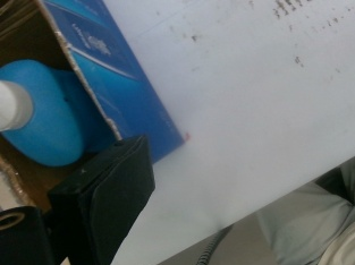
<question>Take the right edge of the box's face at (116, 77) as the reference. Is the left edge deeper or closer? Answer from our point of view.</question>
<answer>Closer.</answer>
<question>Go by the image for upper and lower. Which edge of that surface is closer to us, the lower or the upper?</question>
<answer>Lower.</answer>
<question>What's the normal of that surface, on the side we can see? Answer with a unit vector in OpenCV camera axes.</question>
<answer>x=0.86, y=-0.46, z=-0.23</answer>
